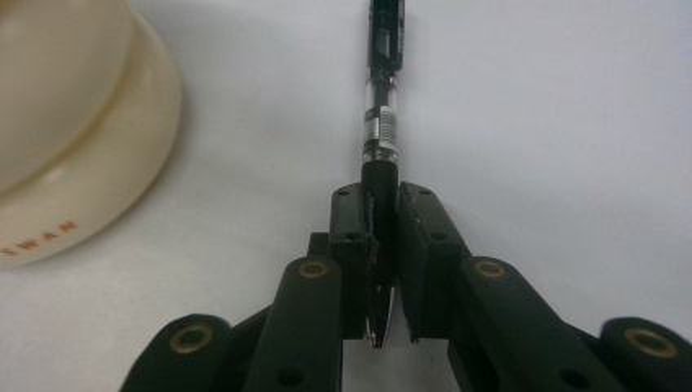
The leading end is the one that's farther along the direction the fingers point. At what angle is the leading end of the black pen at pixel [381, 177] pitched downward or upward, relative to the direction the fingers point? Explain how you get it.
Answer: Ends: upper [382, 0]; lower [380, 347]
Axis, lower to upper (right, down, forward): x=0.03, y=-0.96, z=0.28
Fingers: x=-0.01, y=-0.31, z=0.95
Result: Upward by 56°
